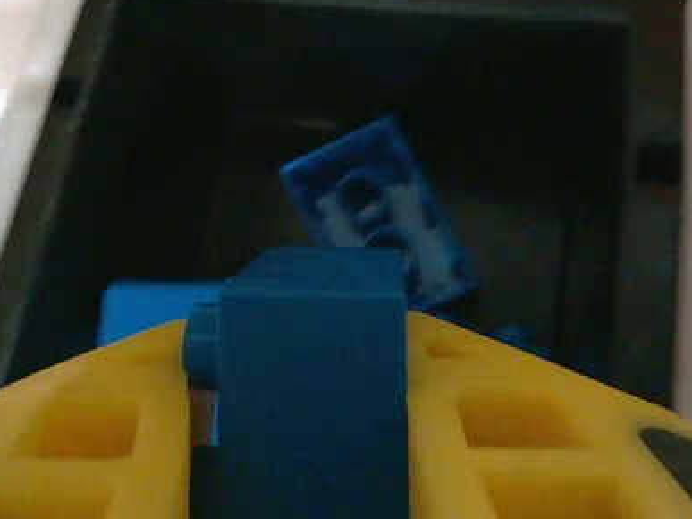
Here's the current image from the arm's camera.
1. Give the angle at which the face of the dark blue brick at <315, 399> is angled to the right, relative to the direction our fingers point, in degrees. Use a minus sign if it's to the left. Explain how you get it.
Normal (right, down, forward): x=0.03, y=0.26, z=-0.97
Fingers: x=-0.07, y=-0.63, z=0.77
Result: -3
